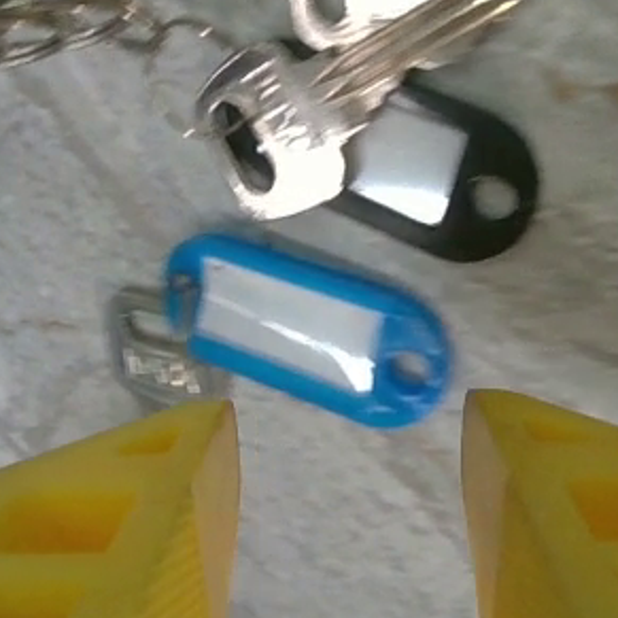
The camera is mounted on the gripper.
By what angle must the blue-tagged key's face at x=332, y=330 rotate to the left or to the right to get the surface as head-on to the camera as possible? Turn it to the right by 27°.
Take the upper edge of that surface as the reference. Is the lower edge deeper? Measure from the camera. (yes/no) Yes.
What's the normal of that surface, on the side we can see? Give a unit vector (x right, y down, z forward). [-0.44, 0.34, -0.83]
